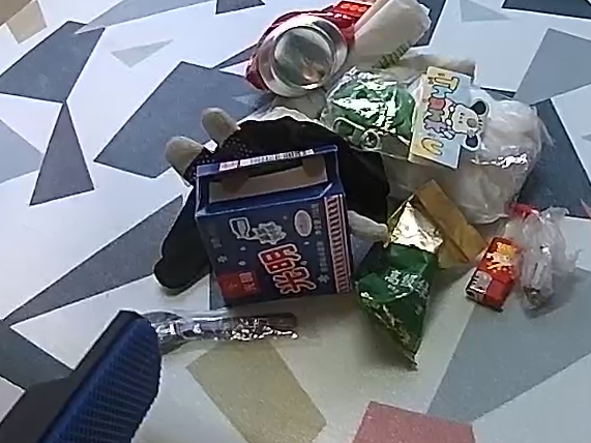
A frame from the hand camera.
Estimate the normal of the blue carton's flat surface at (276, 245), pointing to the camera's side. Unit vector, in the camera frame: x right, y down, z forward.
[0.08, 0.73, -0.68]
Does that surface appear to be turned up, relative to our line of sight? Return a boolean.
false
